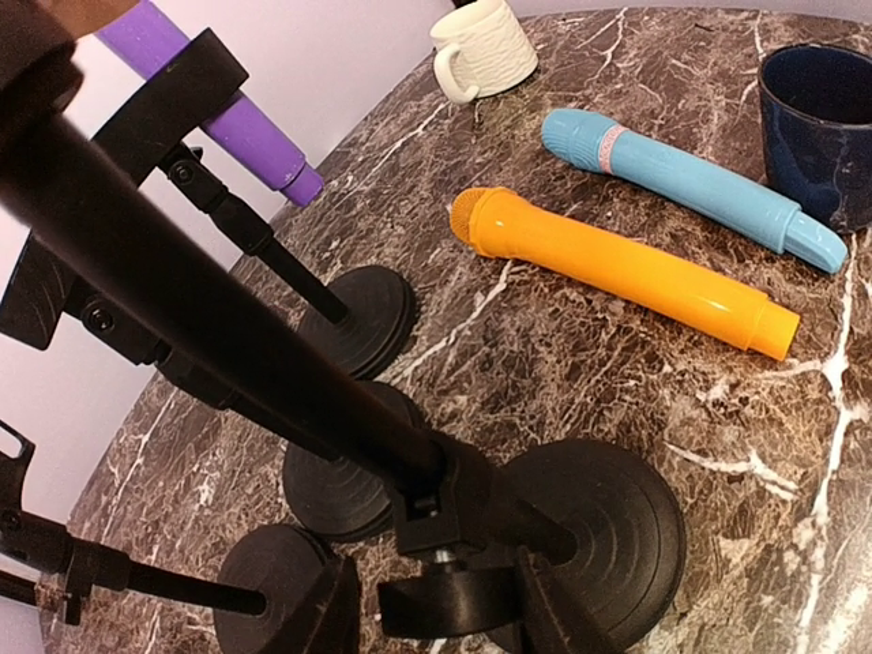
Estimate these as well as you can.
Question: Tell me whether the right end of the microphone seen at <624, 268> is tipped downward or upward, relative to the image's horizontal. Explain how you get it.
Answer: Ends: right <791, 342>; left <452, 206>
Result: Down.

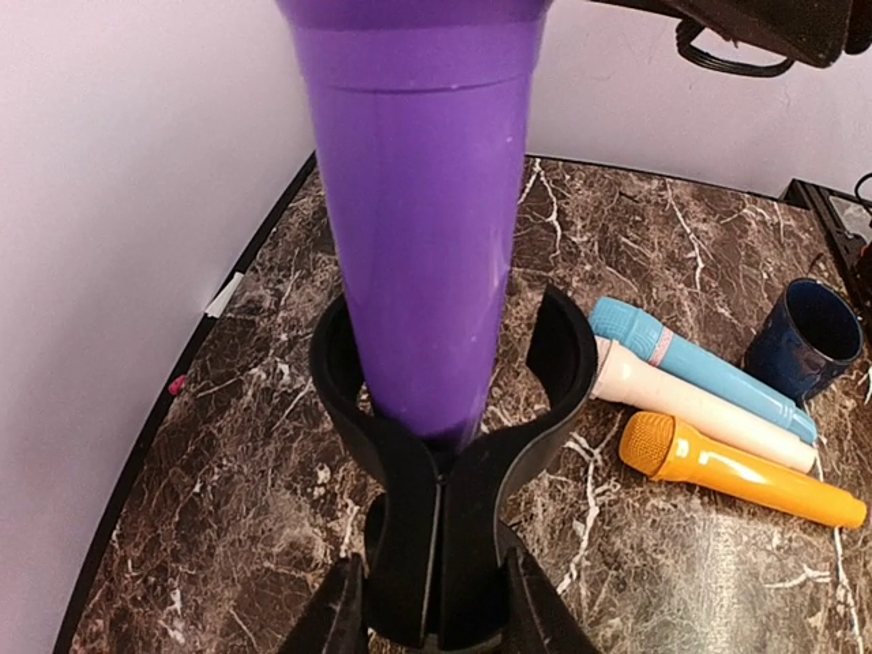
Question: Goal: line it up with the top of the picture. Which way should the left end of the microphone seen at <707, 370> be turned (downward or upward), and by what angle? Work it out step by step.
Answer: Ends: left <593, 310>; right <819, 434>
Result: Turn it 29 degrees down.

